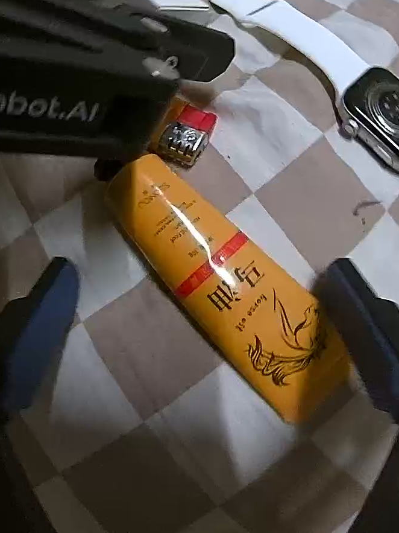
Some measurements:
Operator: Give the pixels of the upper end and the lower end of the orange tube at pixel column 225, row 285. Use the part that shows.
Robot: column 122, row 169 and column 333, row 394
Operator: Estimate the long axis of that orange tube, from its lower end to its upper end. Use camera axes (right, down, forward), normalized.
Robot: [-0.67, -0.74, 0.01]
